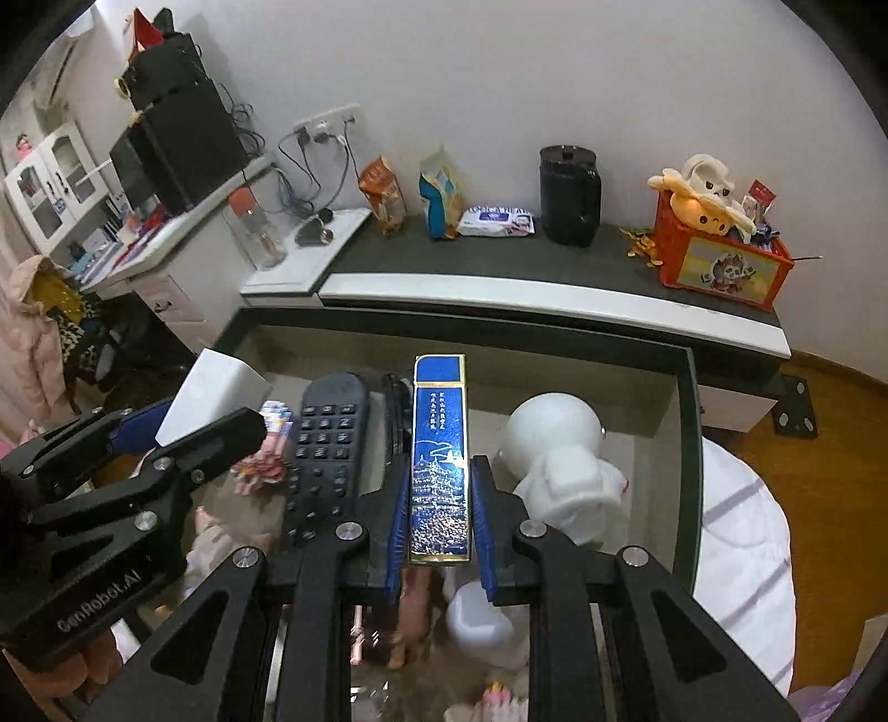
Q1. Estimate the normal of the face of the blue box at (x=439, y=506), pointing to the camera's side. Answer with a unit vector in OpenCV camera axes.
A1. x=-0.02, y=-0.51, z=-0.86

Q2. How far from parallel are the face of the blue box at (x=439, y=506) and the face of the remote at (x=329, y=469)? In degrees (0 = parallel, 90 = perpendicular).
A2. 11°

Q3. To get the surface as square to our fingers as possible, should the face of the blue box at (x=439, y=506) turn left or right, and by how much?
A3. Turn it right by 3°

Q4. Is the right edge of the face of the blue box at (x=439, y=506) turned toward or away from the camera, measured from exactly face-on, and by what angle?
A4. Toward the camera by 2°

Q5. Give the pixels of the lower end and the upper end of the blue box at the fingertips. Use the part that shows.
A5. (x=440, y=565) and (x=440, y=354)

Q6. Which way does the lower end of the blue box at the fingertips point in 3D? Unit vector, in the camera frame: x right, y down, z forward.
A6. x=0.01, y=0.84, z=-0.54

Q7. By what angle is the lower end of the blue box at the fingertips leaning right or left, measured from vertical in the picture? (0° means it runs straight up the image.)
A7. 0°

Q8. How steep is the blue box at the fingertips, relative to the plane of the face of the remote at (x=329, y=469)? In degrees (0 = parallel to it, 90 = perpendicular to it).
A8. 2°

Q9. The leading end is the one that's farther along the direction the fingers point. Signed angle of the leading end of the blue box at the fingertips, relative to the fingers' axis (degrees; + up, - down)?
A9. 45

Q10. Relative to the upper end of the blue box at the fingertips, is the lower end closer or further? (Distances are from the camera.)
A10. Closer

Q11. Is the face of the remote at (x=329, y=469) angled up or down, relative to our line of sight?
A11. Up

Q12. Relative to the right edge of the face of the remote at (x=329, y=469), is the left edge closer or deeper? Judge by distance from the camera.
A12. Deeper

